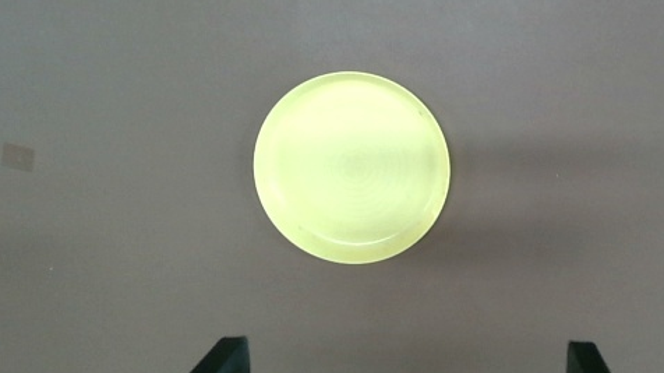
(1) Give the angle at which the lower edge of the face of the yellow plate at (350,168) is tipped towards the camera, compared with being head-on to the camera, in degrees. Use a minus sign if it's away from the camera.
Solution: -11
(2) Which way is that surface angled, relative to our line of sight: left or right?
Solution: left
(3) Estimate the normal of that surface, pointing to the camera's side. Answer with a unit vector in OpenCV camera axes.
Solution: [-0.19, 0.22, -0.96]
